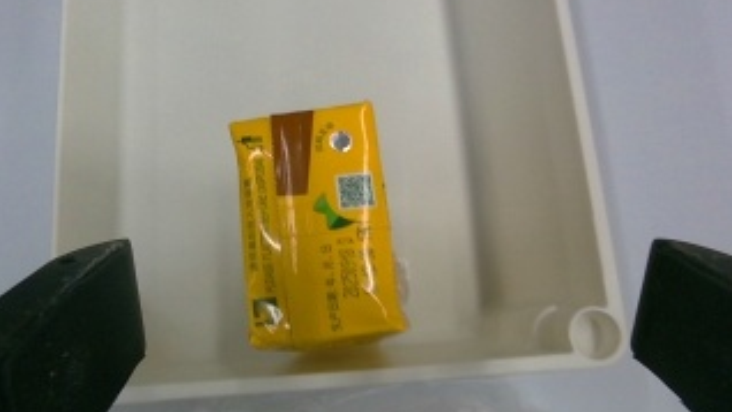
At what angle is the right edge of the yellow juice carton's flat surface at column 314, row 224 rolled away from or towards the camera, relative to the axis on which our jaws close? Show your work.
Normal (right, down, forward): [-0.02, -0.27, -0.96]
Line between the fingertips: [1.00, 0.01, 0.02]
Result: 3° towards.
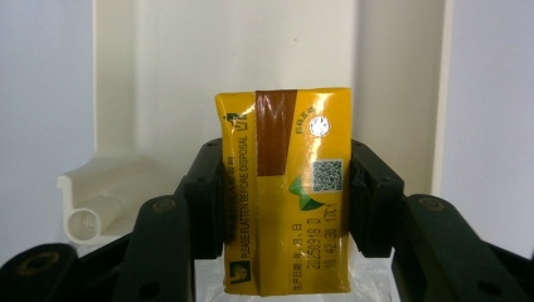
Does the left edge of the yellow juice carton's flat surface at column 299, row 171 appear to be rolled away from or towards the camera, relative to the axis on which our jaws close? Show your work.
Normal (right, down, forward): [0.17, 0.04, -0.99]
Line between the fingertips: [1.00, 0.01, 0.01]
Result: Towards.
